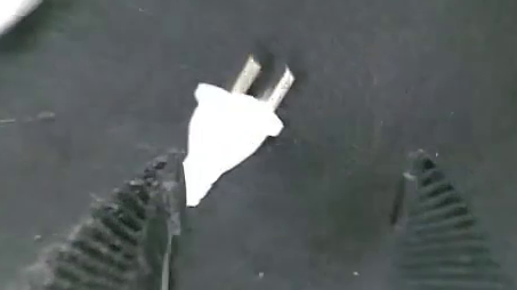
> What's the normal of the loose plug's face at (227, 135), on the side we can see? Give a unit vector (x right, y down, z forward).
[0.15, 0.36, -0.92]
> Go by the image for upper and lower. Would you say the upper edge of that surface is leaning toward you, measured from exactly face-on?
yes
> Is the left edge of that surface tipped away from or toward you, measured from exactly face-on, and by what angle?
6° toward me
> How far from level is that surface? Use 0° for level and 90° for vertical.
0°
